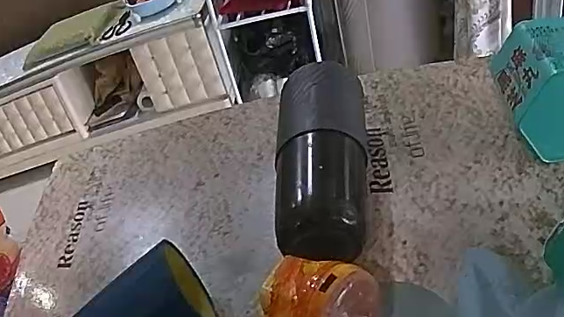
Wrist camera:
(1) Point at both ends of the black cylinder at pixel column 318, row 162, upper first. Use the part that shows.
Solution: column 319, row 62 and column 321, row 261
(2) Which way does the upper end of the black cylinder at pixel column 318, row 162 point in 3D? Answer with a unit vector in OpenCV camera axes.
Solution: [0.02, -0.76, 0.65]
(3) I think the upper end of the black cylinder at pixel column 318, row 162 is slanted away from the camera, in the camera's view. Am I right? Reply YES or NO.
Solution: YES
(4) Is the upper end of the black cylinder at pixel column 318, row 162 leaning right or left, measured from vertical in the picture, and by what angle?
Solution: left by 1°
